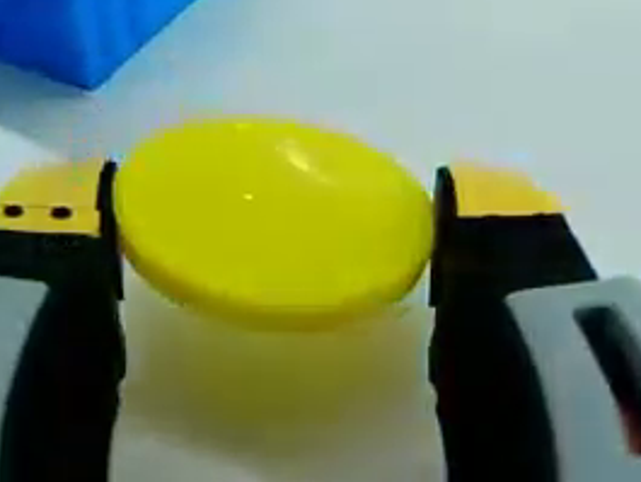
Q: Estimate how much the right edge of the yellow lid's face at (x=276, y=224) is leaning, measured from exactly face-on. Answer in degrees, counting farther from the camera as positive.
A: 5
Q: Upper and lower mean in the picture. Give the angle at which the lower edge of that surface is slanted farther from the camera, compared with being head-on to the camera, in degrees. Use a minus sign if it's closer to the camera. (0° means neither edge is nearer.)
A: -43
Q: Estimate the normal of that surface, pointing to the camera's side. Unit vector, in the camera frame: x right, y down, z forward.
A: (0.10, -0.66, -0.75)
